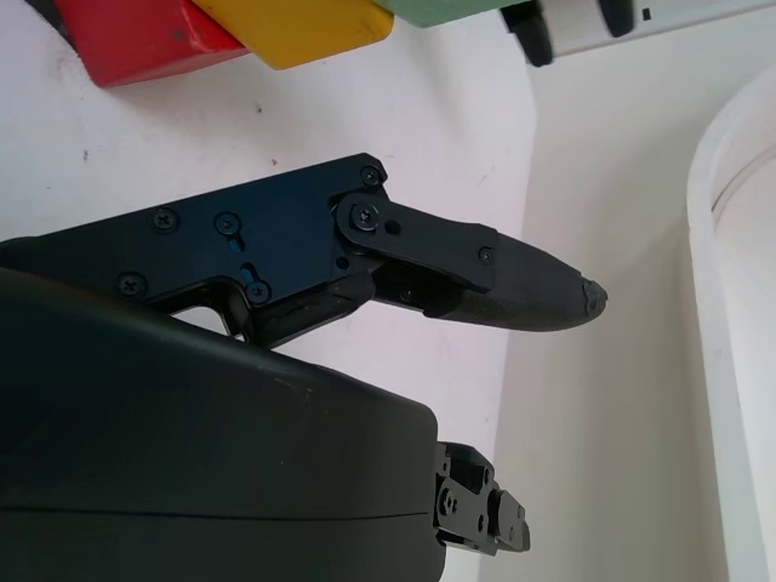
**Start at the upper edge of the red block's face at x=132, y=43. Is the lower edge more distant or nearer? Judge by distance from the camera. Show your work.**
Normal (right, down, forward): [-0.37, 0.54, -0.76]
Result: More distant

